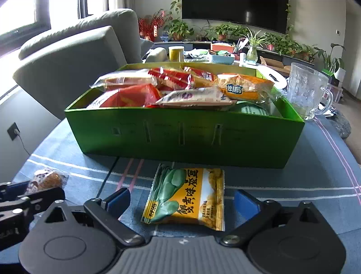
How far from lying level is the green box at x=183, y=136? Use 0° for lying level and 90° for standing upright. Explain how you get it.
Ends: right x=302, y=146; left x=63, y=131
Axis, left to right (right, down, forward): [0.99, 0.06, -0.12]
Up: [-0.02, -0.79, -0.61]
Result: 0 degrees
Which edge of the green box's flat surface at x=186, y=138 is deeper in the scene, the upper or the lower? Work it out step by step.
Normal (right, down, forward): [-0.14, 0.61, -0.78]
Result: lower
